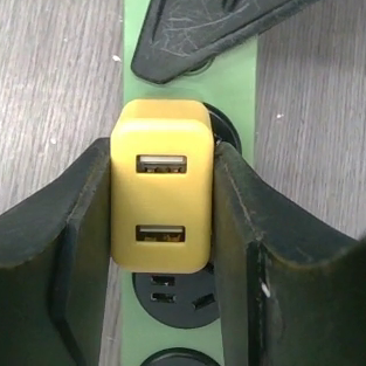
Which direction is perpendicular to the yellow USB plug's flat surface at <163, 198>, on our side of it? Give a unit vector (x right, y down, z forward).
[0.01, 0.31, -0.95]
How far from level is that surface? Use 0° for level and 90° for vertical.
19 degrees
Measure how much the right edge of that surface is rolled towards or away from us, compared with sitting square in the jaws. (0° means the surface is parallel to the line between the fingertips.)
Towards by 1 degree
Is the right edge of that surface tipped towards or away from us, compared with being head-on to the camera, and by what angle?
Towards by 2 degrees
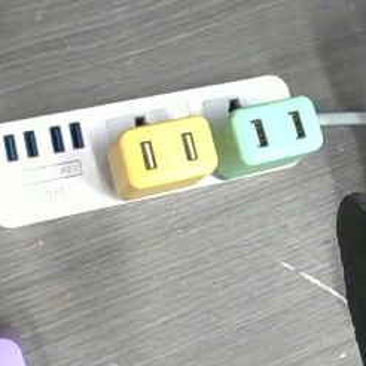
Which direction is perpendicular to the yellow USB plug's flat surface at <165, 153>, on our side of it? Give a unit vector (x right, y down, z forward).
[0.24, -0.14, -0.96]
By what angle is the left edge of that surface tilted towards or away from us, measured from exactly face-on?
Towards by 12 degrees
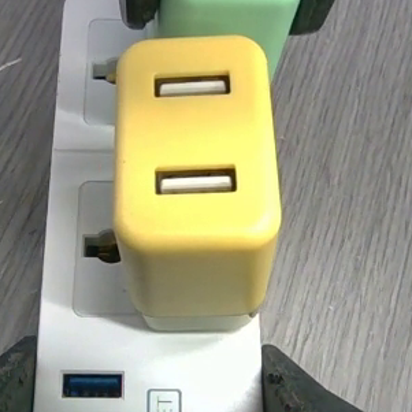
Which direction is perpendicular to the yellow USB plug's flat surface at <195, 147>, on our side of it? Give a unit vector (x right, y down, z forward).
[0.04, -0.46, -0.89]
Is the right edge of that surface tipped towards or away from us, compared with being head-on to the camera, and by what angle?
Away by 1 degree
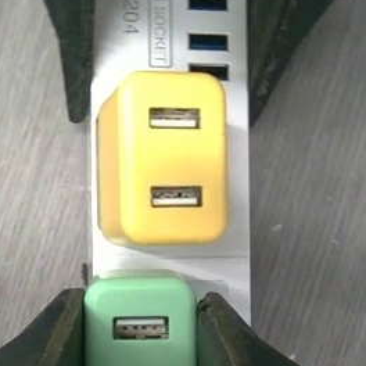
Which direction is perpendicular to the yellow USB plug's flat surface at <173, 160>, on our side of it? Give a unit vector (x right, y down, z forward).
[0.21, -0.10, -0.97]
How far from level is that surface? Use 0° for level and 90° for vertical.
10 degrees
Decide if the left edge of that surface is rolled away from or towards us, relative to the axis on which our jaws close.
Towards
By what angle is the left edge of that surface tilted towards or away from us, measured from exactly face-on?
Towards by 12 degrees
